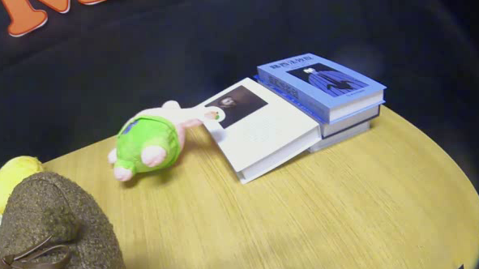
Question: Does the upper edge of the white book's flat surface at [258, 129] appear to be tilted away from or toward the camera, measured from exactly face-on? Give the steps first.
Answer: Normal (right, down, forward): (-0.36, -0.70, -0.61)
Result: away

